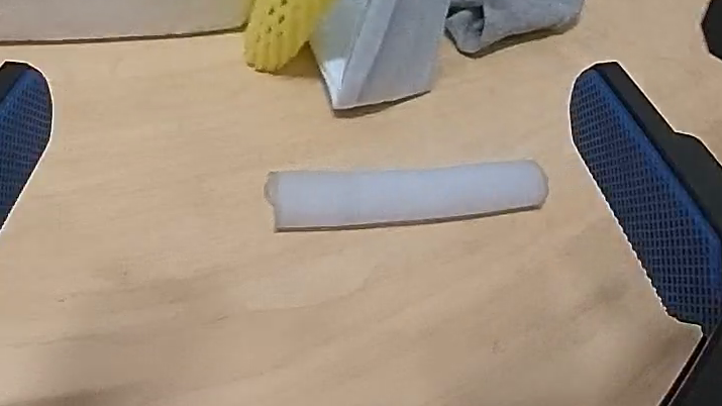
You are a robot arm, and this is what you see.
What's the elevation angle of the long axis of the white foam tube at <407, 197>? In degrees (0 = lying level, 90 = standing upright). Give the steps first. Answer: Ends: right <547, 178>; left <266, 204>
Axis, left to right (right, down, forward): [0.98, -0.06, 0.21]
Up: [0.21, -0.55, -0.81]
Result: 4 deg.
